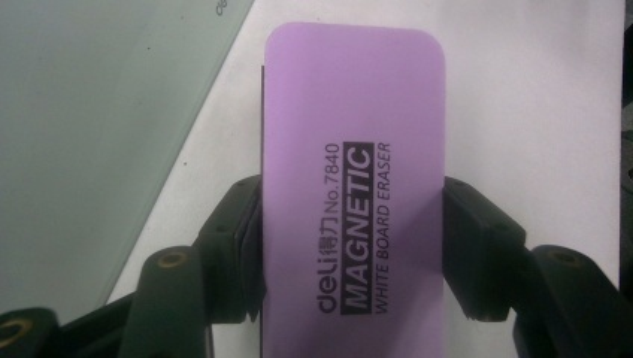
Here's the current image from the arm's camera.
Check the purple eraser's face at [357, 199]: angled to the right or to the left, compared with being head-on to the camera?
To the right.
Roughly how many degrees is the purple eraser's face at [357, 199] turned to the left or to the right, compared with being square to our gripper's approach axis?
To the right by 7 deg.
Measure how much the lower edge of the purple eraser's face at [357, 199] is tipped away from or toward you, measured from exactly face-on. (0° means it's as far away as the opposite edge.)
Away from me by 3 deg.
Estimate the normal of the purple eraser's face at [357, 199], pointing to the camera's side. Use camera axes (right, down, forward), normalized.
[0.11, -0.01, -0.99]
